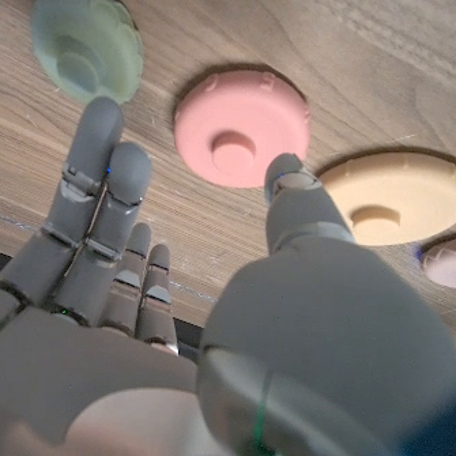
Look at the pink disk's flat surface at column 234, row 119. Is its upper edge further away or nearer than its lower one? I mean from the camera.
Nearer

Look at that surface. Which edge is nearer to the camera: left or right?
Right

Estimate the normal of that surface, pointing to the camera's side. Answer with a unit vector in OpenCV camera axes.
x=-0.17, y=0.83, z=-0.54

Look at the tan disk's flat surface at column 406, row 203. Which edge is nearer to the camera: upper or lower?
Upper

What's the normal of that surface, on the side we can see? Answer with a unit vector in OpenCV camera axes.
x=-0.13, y=0.85, z=-0.52

